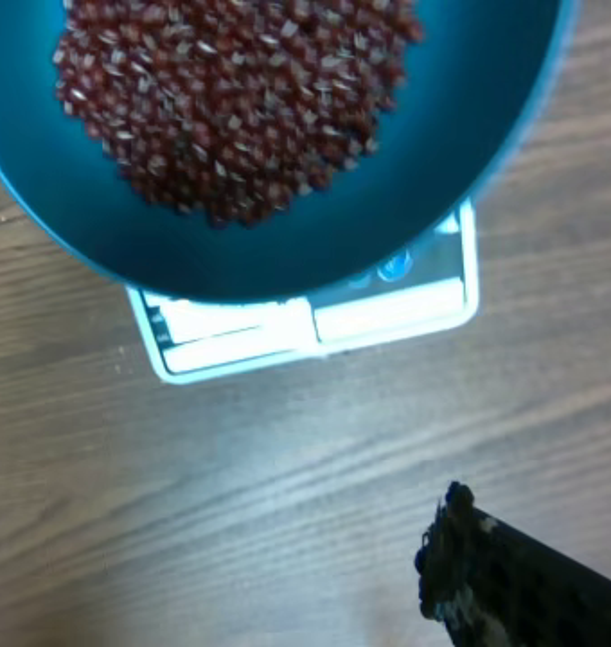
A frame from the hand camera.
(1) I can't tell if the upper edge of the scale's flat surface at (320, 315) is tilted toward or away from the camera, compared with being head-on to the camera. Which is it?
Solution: toward
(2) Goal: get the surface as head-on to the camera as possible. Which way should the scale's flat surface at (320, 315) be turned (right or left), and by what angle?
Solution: turn it left by 11 deg
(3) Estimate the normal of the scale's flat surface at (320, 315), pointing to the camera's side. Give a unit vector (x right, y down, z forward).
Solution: x=0.15, y=0.42, z=-0.90
